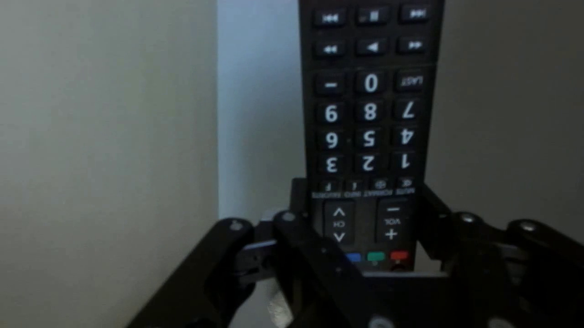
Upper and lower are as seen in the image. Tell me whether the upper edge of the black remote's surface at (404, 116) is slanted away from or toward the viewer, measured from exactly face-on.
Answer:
toward the viewer
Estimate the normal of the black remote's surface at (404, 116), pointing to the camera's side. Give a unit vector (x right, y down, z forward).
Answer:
[-0.03, 0.36, -0.93]
